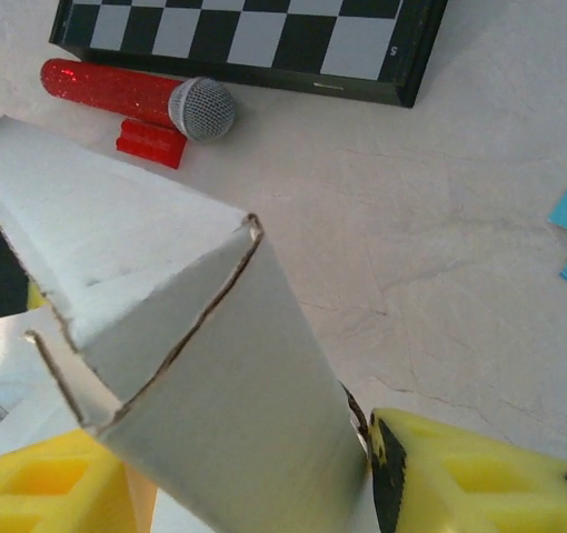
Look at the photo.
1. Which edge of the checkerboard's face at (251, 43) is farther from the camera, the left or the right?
Left.
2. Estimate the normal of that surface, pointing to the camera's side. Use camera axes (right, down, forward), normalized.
x=-0.40, y=-0.05, z=-0.92
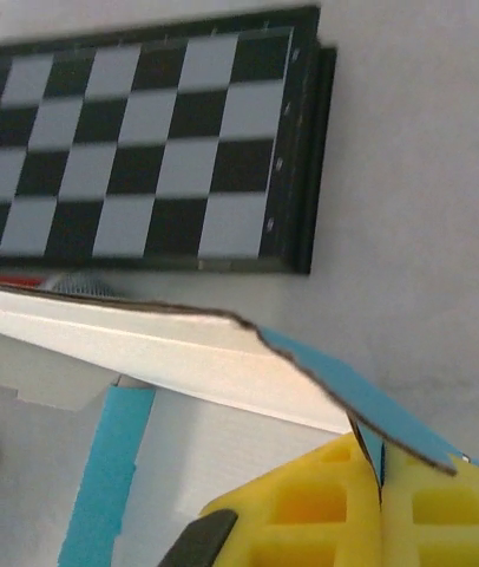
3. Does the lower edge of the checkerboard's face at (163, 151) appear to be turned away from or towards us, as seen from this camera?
Towards.
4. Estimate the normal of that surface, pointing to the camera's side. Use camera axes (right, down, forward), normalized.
x=-0.47, y=-0.24, z=-0.85
